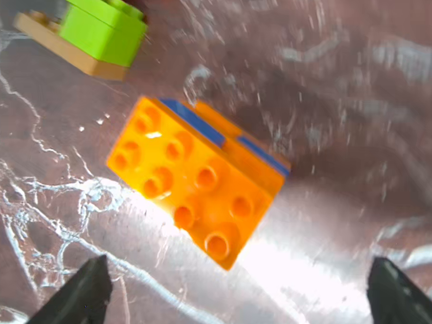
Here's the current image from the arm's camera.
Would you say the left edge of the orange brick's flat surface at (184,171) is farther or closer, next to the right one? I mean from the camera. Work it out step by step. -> Normal (right, down, forward): x=-0.30, y=0.02, z=-0.95
Result: farther
